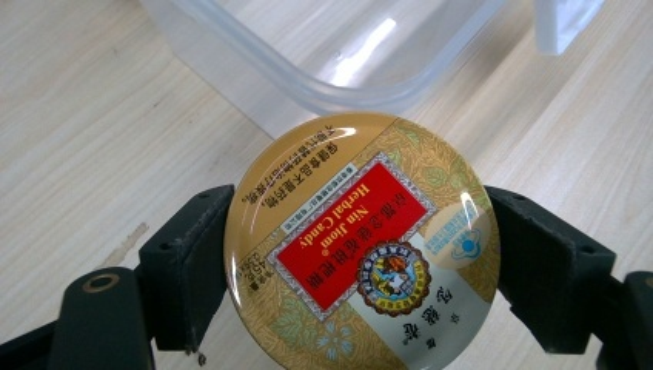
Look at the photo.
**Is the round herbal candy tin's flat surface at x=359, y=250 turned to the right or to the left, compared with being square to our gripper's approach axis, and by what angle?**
2 degrees right.

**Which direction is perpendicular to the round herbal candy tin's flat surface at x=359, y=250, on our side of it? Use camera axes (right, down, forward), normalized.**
[0.03, -0.16, -0.99]

